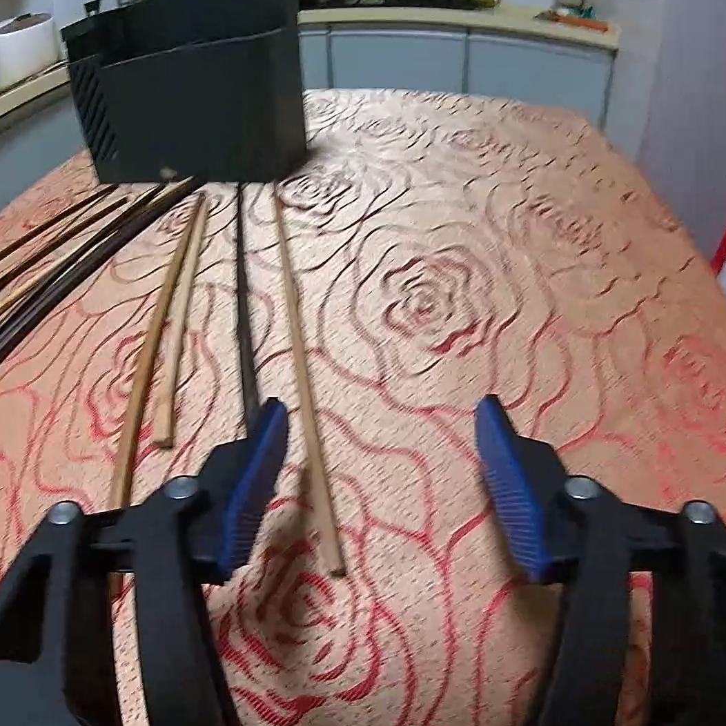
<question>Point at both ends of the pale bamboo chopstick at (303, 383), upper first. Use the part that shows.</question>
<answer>(278, 186) and (341, 576)</answer>
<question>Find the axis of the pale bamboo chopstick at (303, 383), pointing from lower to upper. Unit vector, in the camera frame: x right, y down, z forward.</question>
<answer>[-0.21, -0.73, 0.65]</answer>
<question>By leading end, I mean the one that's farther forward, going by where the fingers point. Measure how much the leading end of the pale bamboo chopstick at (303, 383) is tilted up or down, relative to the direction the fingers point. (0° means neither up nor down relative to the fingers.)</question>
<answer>up by 26°</answer>
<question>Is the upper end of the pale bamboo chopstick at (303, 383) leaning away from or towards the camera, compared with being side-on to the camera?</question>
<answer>away</answer>
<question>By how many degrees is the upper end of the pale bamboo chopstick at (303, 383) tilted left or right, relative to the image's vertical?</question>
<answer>left by 9°</answer>
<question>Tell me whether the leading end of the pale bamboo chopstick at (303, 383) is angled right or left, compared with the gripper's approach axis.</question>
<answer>left</answer>
